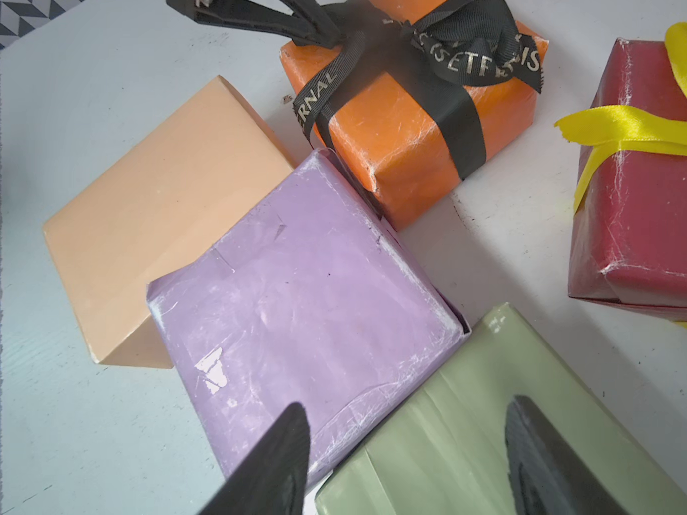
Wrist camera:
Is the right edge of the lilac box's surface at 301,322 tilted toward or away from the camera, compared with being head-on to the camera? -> toward
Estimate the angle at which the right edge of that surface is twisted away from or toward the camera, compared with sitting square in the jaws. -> 8 degrees toward
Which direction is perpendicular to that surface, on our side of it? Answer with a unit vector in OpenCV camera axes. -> x=-0.24, y=-0.27, z=-0.93
